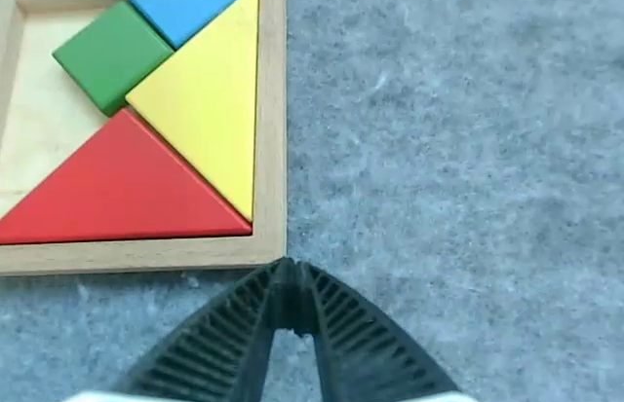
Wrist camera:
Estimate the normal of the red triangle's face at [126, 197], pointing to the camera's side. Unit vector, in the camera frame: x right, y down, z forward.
x=-0.08, y=-0.25, z=-0.97
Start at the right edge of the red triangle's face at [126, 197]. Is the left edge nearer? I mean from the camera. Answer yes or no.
no
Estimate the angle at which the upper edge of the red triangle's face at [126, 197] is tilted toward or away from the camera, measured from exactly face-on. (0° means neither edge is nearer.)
17° away from the camera
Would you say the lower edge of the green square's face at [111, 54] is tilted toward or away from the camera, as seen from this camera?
toward the camera
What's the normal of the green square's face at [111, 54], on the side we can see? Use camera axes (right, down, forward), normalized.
x=-0.08, y=-0.26, z=-0.96
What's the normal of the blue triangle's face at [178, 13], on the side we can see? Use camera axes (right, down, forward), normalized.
x=-0.07, y=-0.31, z=-0.95
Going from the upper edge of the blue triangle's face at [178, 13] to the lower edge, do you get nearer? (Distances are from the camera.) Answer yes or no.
yes
